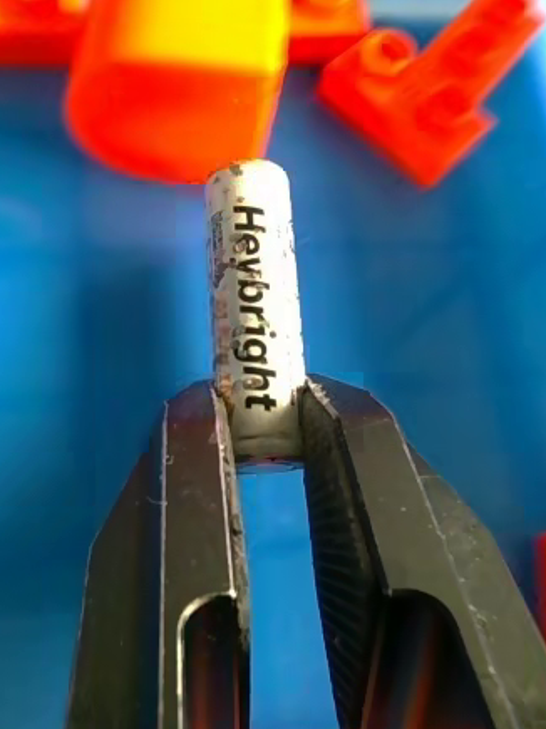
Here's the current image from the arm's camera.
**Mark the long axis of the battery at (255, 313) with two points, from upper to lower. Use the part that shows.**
(247, 160) and (262, 461)

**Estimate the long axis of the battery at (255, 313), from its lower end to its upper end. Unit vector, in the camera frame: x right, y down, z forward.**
[-0.05, -0.93, 0.36]

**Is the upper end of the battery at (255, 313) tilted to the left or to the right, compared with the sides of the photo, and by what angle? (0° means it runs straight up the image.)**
3 degrees to the left

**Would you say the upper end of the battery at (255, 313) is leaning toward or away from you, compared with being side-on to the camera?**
away from me

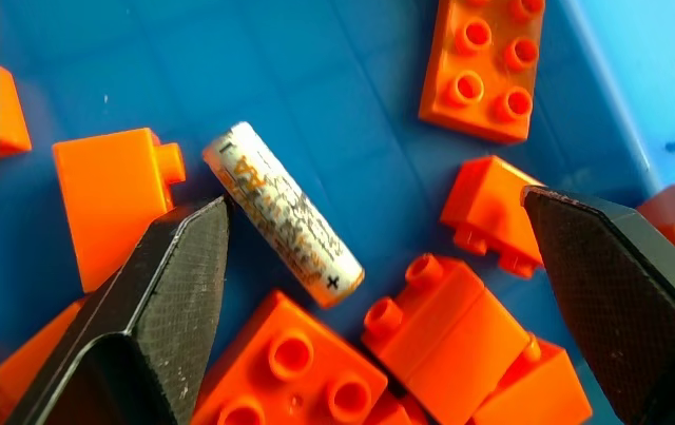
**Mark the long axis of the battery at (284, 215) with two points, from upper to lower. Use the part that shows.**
(223, 133) and (347, 296)

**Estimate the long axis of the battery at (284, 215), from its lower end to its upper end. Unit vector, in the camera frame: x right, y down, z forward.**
[-0.60, -0.79, -0.12]

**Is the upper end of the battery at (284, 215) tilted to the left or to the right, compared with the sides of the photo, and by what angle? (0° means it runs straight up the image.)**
37 degrees to the left

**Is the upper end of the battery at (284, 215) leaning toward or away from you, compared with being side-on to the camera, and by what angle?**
3 degrees toward me

